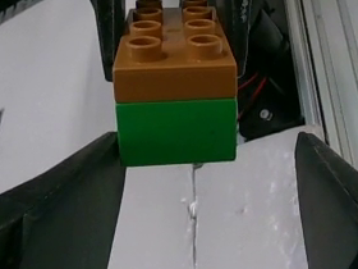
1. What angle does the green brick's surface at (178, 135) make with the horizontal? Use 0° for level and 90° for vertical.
64 deg
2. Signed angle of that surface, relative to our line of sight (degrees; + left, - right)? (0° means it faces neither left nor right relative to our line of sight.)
-1
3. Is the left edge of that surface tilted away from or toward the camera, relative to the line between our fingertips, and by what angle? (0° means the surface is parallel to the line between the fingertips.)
6 deg toward the camera
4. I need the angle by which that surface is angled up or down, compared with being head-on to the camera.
29 deg down
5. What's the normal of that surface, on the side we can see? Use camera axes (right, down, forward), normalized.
[0.01, 0.48, -0.88]
